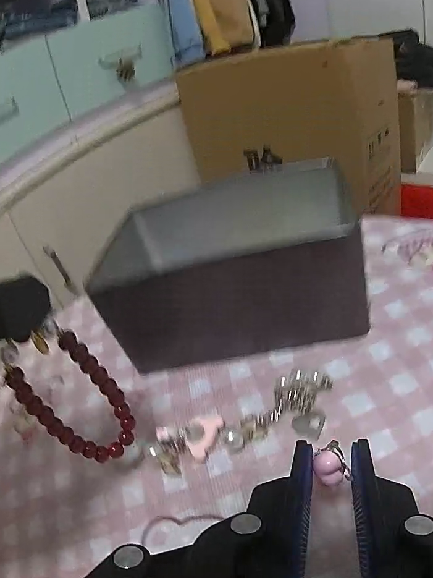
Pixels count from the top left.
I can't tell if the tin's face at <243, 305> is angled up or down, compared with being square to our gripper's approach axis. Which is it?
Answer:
Down
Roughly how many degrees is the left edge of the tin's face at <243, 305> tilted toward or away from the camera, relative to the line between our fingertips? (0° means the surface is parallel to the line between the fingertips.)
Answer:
7 degrees toward
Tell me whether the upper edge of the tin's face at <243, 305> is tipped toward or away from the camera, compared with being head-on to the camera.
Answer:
Toward
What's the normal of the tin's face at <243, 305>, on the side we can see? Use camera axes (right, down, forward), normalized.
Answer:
[-0.10, 0.60, -0.79]
